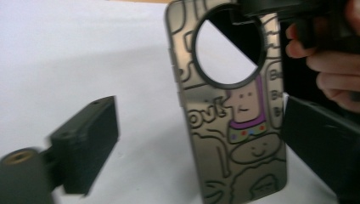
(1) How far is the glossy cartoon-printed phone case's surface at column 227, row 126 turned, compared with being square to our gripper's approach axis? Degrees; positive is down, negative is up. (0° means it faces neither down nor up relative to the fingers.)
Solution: -7
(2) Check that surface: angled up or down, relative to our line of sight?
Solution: down
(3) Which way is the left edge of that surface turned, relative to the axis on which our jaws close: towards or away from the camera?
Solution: towards
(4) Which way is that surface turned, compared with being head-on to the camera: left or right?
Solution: right
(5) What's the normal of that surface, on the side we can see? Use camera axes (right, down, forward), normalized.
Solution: x=0.20, y=0.18, z=-0.96
